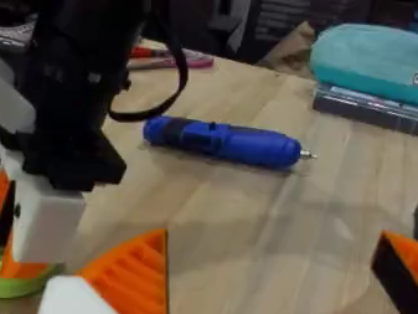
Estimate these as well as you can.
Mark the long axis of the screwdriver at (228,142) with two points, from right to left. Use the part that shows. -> (315,158) and (143,127)
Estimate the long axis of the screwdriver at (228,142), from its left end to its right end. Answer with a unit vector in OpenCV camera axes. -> x=0.98, y=0.19, z=-0.12
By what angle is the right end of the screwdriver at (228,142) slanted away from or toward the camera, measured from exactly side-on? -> 5° toward
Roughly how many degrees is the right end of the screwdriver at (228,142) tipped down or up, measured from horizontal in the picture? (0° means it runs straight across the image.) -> 10° down
